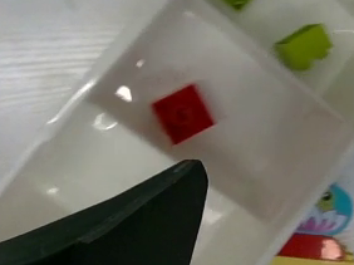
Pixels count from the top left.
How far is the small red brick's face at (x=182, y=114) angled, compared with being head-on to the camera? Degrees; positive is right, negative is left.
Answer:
6
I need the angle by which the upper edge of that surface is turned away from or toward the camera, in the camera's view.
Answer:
toward by 4 degrees
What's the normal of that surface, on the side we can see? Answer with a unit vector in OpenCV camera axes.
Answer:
x=0.09, y=0.11, z=-0.99
